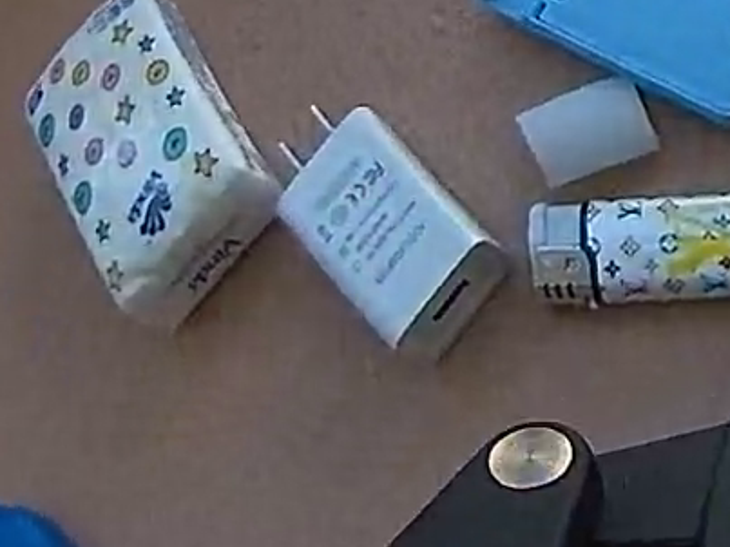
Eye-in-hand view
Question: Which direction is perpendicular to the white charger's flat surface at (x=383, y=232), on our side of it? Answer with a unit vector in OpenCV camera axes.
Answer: [-0.45, -0.21, -0.87]

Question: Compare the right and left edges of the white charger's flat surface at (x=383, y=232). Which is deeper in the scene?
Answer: left

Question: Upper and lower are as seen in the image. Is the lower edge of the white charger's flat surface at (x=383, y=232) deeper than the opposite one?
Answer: nope

